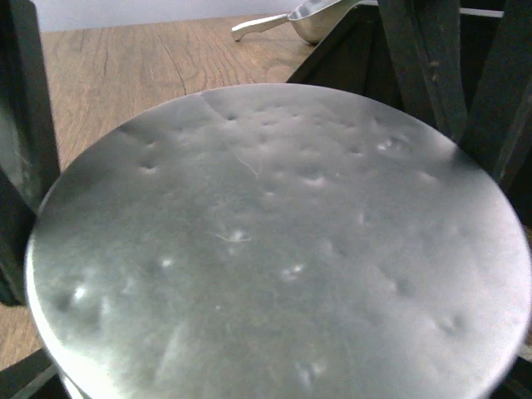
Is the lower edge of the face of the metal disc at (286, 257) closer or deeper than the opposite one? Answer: Closer
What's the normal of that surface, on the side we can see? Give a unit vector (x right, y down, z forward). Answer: (-0.01, -0.72, -0.70)
